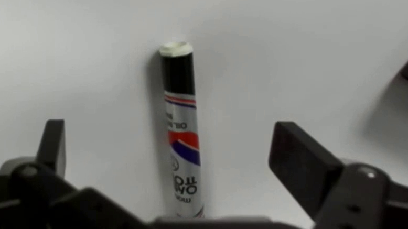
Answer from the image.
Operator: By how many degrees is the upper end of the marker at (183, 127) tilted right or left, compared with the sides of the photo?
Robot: 5 degrees left
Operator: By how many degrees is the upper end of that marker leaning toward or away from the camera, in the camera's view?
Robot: 26 degrees toward the camera
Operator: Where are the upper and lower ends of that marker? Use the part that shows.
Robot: (176, 42) and (190, 217)
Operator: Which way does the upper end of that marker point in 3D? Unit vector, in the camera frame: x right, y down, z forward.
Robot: x=-0.05, y=-0.92, z=-0.39
